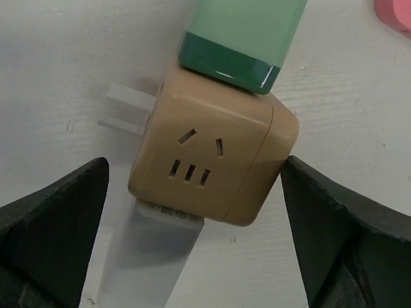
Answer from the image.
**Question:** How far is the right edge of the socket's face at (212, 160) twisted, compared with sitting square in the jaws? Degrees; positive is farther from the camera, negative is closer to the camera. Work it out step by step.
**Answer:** Normal (right, down, forward): (0.07, 0.42, -0.90)
Line between the fingertips: (1.00, 0.00, -0.01)
Result: 5

